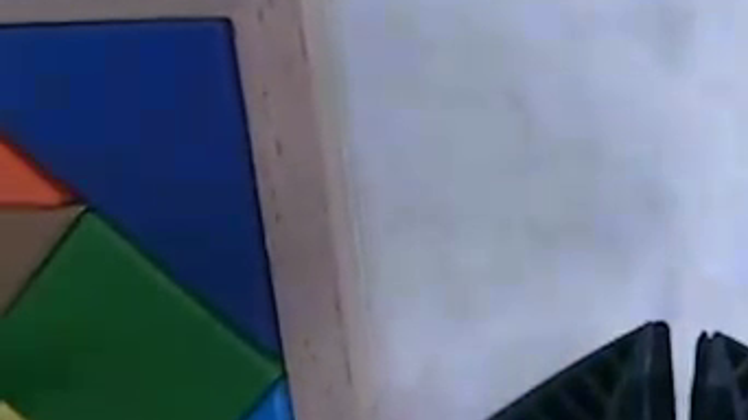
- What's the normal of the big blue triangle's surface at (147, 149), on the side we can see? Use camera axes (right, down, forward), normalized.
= x=-0.39, y=0.24, z=-0.89
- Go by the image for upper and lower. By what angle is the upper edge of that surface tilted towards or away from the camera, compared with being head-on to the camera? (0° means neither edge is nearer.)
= towards by 13°
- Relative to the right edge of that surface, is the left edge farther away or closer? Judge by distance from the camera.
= farther away
